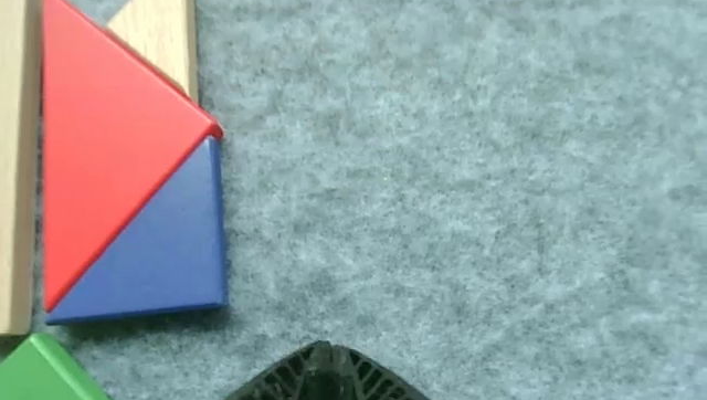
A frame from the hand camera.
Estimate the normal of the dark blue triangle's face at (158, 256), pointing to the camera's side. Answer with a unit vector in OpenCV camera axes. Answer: x=-0.04, y=-0.28, z=-0.96
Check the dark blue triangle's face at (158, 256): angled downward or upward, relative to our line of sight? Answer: up
